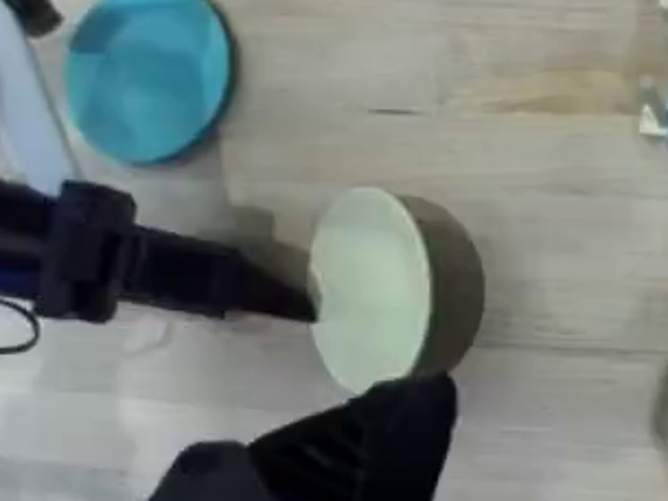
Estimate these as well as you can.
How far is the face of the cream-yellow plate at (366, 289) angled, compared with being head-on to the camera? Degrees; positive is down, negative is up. -6
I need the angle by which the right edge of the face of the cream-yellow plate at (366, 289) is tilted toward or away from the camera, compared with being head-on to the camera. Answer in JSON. {"direction": "toward", "degrees": 44}
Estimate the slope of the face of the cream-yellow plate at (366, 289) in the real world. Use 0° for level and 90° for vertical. 15°
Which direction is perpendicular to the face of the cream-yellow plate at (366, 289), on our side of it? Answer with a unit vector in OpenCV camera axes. x=-0.71, y=-0.11, z=-0.69
